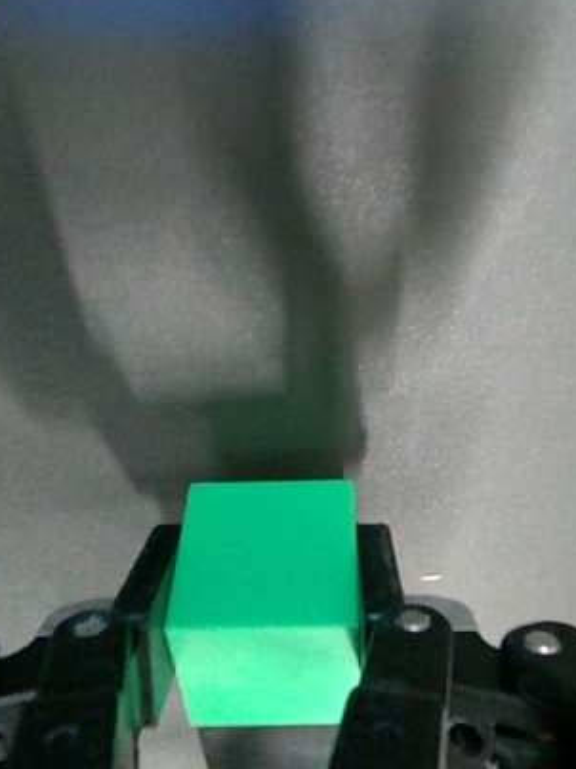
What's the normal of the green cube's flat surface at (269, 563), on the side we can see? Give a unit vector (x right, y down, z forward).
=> [-0.04, -0.72, -0.69]
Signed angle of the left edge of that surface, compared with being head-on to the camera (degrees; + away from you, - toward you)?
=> 4
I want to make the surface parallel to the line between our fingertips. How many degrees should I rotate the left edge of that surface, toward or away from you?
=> 0 deg
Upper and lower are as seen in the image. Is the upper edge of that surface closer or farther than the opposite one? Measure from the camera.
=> farther
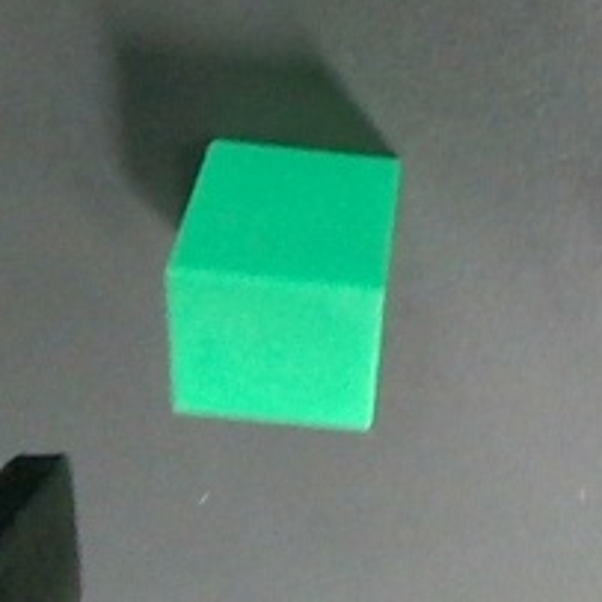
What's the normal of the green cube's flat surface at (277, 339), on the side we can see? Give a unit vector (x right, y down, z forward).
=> [-0.14, 0.65, -0.74]
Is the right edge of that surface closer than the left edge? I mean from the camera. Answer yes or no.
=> yes
